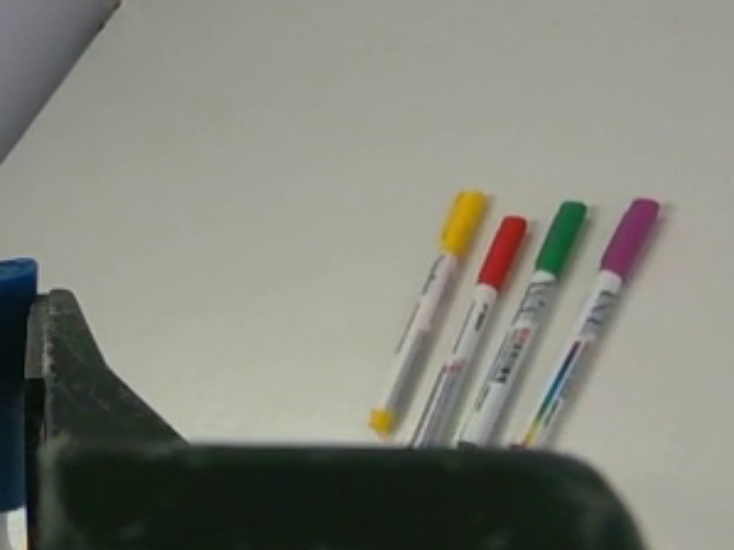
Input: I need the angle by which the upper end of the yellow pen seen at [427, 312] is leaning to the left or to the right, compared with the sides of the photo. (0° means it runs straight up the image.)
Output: right by 22 degrees
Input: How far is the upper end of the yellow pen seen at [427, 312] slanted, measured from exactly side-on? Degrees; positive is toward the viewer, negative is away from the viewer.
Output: -26
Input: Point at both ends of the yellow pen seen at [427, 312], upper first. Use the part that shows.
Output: [475, 190] and [378, 434]
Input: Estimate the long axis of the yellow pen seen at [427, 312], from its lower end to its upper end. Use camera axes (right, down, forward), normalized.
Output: x=0.35, y=-0.82, z=0.45
